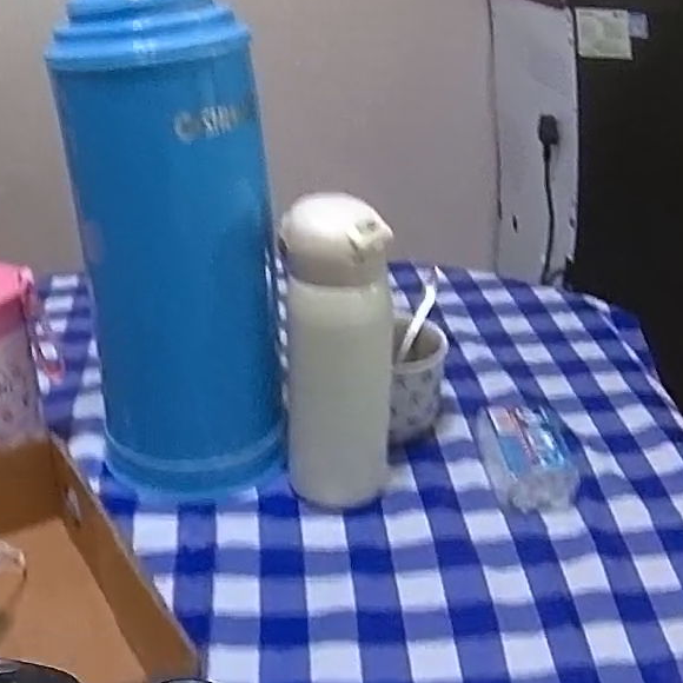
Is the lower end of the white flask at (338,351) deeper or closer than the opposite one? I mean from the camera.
deeper
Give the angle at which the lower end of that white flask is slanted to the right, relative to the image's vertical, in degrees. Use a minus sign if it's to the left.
-1
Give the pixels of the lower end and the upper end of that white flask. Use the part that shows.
(329,511) and (336,192)
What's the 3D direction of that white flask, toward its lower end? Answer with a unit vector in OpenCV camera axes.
[-0.03, 0.91, 0.42]
